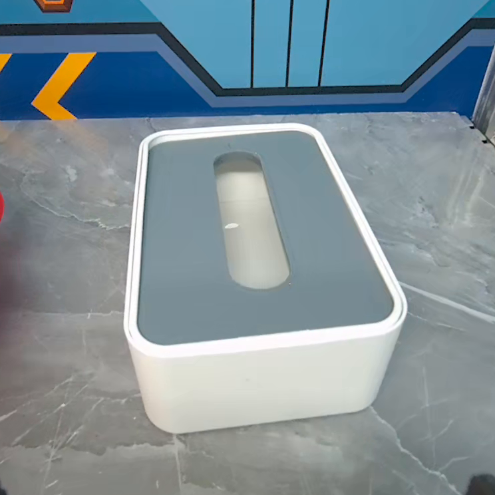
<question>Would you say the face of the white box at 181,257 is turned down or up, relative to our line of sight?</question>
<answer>Up.</answer>
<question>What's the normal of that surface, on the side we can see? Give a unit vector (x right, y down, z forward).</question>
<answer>[0.02, -0.75, -0.66]</answer>
